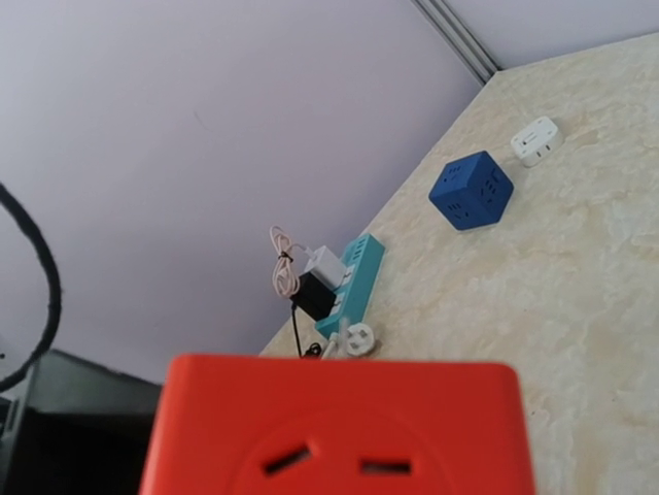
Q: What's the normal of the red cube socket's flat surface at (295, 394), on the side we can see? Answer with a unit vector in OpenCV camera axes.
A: x=-0.04, y=-0.67, z=-0.74
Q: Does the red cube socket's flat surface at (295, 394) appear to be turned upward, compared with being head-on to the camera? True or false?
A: True
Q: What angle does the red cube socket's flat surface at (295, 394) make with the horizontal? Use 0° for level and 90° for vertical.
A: 45°
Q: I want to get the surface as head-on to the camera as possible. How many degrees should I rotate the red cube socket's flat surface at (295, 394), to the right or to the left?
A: Turn it right by 6°
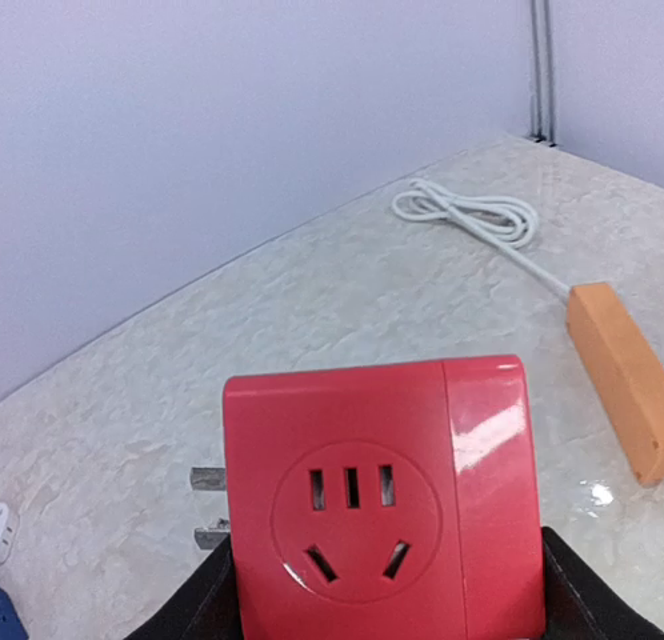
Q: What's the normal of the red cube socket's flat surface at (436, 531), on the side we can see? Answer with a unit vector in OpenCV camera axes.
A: x=-0.13, y=-0.27, z=-0.96
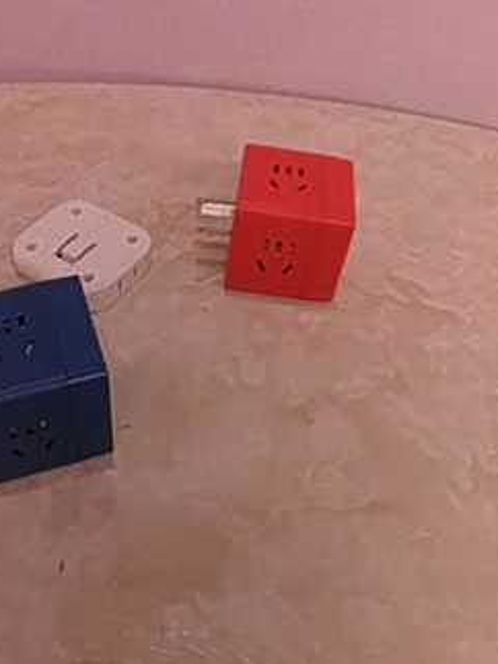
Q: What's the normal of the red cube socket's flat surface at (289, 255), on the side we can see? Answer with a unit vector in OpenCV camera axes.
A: x=-0.07, y=0.73, z=-0.68
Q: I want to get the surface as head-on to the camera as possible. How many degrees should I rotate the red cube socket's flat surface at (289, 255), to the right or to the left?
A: Turn it right by 3°
